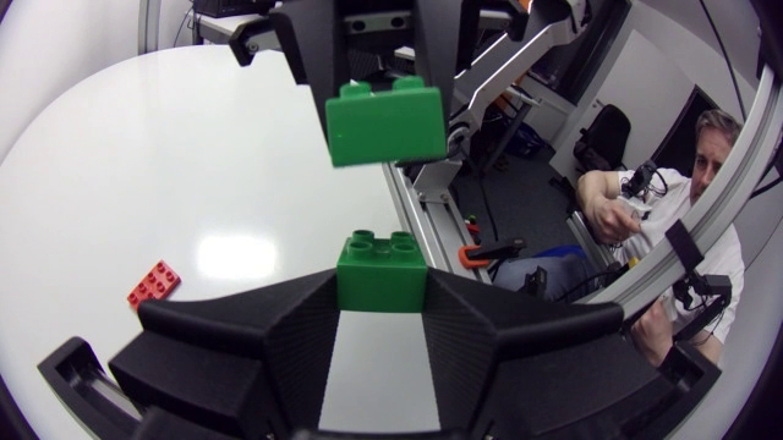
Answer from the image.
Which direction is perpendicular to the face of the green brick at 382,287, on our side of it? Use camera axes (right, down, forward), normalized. x=0.03, y=0.28, z=-0.96
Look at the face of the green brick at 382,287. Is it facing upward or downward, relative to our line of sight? Downward.
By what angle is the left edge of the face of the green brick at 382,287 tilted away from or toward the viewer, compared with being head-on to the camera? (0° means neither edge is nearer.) 0 deg.
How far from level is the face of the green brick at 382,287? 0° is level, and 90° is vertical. 59 deg.
